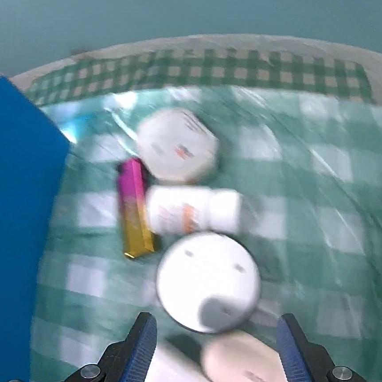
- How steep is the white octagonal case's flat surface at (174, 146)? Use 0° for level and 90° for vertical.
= 1°
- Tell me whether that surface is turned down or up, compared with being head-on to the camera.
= up
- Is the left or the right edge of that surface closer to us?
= right
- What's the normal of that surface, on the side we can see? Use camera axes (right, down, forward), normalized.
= (-0.20, -0.38, -0.90)
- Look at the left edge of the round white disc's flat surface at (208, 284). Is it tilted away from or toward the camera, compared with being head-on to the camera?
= away
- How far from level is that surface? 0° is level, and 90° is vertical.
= 1°
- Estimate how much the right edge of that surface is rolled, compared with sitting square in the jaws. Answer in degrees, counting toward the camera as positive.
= 7
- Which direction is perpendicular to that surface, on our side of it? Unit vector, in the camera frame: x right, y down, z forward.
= (-0.21, -0.40, -0.90)
